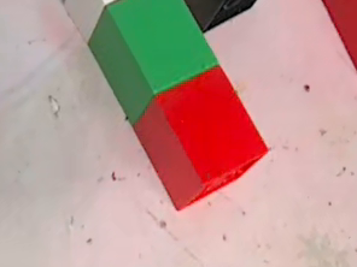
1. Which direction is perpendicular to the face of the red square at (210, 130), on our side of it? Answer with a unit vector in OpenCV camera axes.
[0.24, -0.32, -0.92]
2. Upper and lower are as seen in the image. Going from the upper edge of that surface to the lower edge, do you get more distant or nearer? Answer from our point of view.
Nearer
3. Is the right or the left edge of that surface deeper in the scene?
Right
